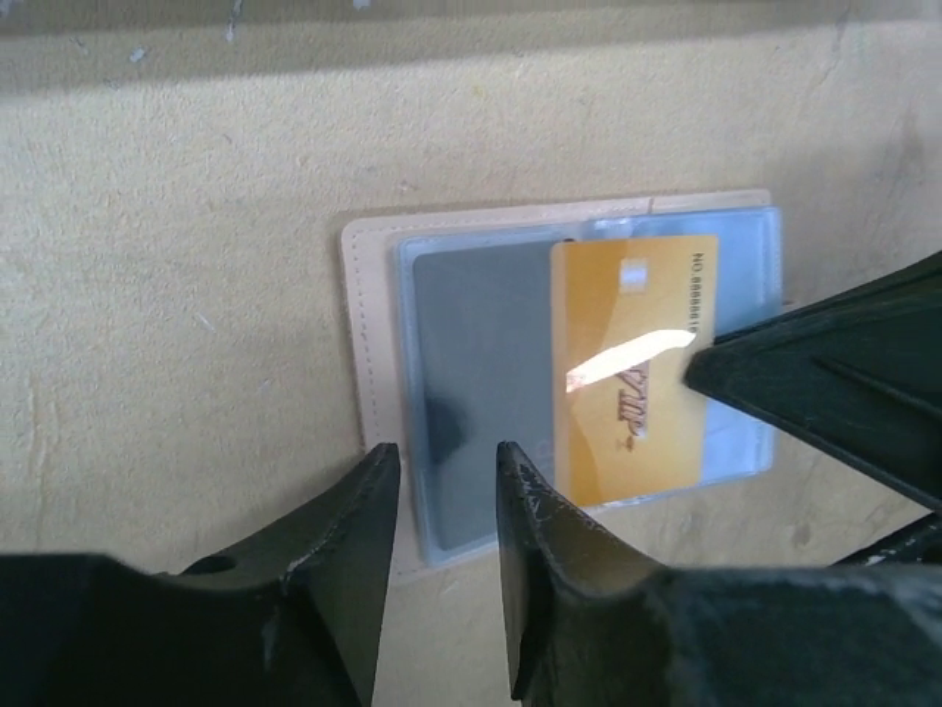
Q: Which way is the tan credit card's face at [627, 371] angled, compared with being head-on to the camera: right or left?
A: Right.
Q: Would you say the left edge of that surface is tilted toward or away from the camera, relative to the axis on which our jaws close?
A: Toward the camera.
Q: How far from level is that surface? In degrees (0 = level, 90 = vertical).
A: 12 deg.
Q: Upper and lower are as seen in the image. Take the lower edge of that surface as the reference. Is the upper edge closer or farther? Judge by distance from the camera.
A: Closer.
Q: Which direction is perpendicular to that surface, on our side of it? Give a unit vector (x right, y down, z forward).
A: [0.24, 0.21, -0.95]
